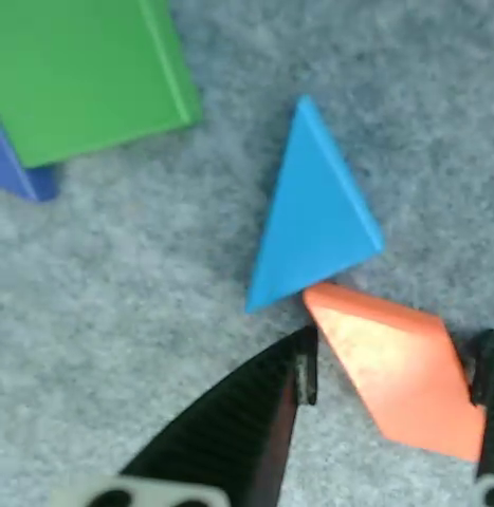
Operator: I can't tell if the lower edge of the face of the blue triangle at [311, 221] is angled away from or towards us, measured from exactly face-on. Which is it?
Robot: Away.
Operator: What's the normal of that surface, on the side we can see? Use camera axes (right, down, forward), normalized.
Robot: x=-0.19, y=0.39, z=-0.90
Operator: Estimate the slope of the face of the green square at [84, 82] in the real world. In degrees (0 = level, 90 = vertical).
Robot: 1 deg.
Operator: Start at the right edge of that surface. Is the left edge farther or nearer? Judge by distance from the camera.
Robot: Farther.
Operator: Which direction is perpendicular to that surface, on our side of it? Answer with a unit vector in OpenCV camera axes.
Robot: x=-0.20, y=0.39, z=-0.90
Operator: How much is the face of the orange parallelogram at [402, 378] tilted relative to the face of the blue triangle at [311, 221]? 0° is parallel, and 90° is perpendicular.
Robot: 3 deg.
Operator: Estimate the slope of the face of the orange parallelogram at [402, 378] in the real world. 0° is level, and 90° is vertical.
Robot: 3 deg.
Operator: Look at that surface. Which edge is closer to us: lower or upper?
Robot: Upper.
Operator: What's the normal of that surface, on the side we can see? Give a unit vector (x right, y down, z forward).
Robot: x=-0.22, y=0.43, z=-0.87
